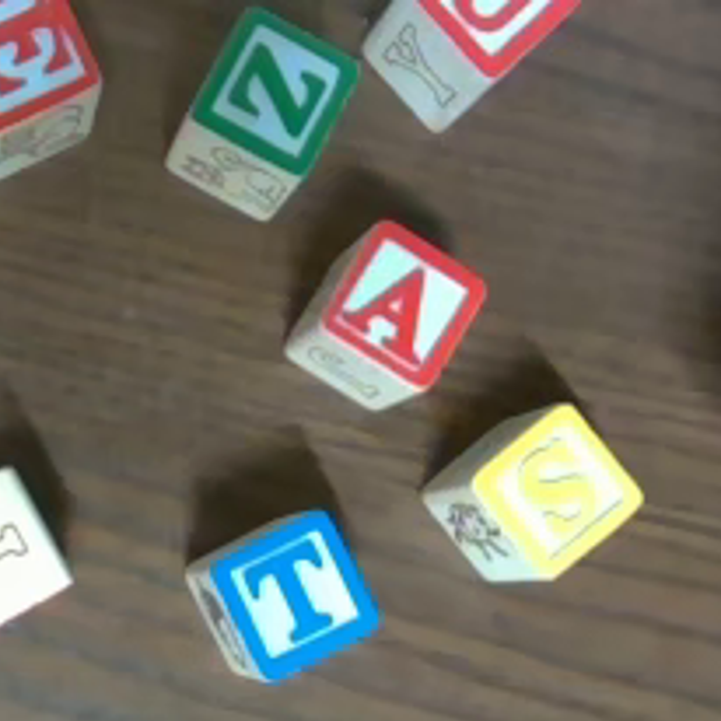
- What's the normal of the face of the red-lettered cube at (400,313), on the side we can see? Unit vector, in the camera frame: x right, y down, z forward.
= x=0.30, y=-0.19, z=-0.94
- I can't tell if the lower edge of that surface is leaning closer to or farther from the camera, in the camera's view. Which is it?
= closer
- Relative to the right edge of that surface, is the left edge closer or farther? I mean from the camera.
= closer
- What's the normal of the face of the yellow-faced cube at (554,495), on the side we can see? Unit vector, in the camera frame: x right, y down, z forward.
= x=0.33, y=-0.19, z=-0.93
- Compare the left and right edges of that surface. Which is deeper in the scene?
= right
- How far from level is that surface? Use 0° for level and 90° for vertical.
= 0 deg
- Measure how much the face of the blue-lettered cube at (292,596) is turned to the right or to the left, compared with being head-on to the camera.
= right by 16 deg
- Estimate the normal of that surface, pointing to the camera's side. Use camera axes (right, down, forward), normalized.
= x=0.32, y=-0.19, z=-0.93
